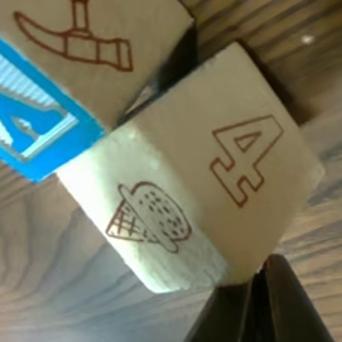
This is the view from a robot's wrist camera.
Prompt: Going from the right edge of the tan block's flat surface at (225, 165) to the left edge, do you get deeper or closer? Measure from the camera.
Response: closer

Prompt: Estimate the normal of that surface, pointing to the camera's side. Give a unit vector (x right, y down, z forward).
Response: [0.45, -0.13, -0.88]

